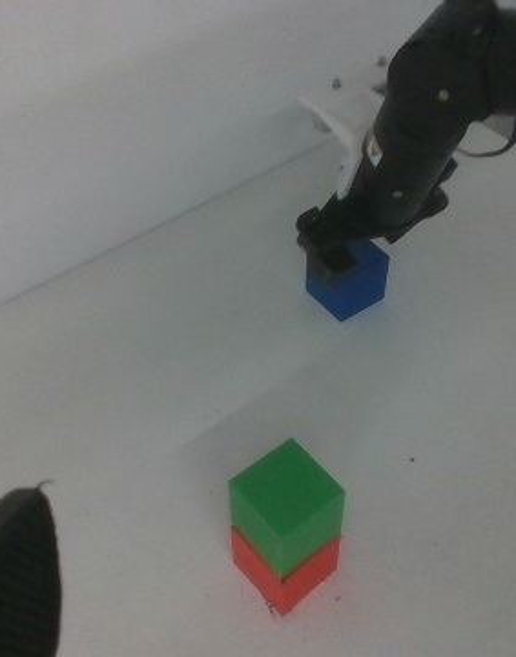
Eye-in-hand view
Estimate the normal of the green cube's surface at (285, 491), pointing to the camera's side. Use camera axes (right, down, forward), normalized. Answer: [0.02, -0.63, -0.78]
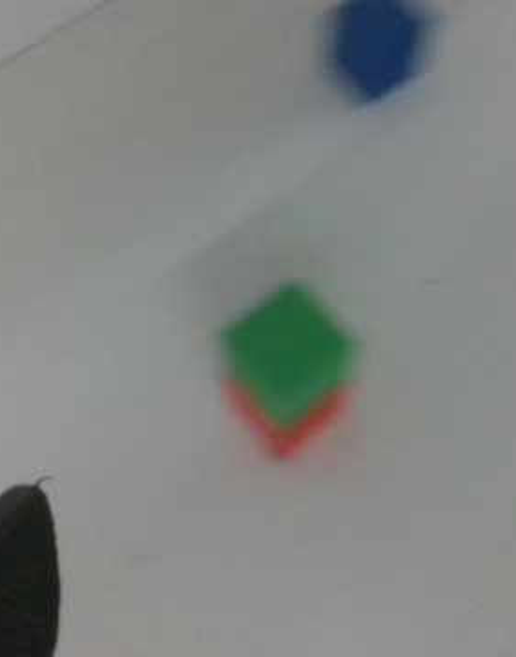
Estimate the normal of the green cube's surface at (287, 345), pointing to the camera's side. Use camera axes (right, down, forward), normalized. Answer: [0.00, -0.39, -0.92]
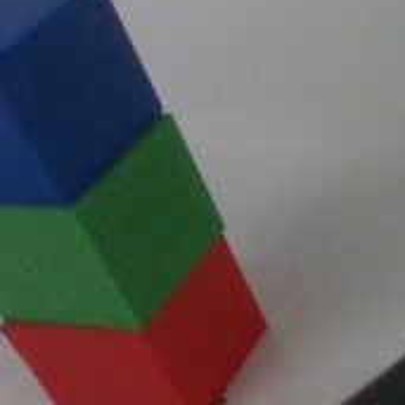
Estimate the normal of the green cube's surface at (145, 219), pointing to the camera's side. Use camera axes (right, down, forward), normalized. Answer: [0.77, 0.14, -0.62]
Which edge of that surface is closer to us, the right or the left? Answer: the left edge
